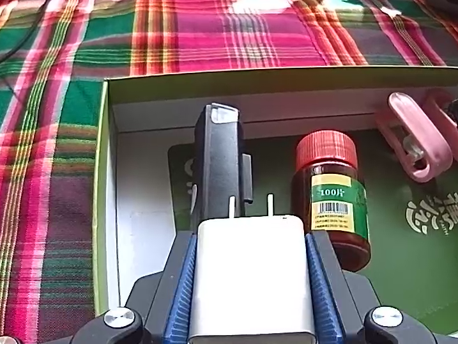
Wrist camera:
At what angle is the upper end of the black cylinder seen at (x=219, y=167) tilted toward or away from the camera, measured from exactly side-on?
37 degrees away.
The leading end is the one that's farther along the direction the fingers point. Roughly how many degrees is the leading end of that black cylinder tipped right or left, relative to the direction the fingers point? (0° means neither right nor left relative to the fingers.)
3 degrees left.
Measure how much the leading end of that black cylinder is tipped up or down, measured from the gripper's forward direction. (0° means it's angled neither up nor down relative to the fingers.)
34 degrees up.
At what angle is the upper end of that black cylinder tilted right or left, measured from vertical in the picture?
0 degrees.
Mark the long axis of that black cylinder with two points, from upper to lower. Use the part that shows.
(x=220, y=103) and (x=219, y=230)
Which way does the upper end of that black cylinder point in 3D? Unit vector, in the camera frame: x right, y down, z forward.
x=-0.01, y=-0.81, z=0.58
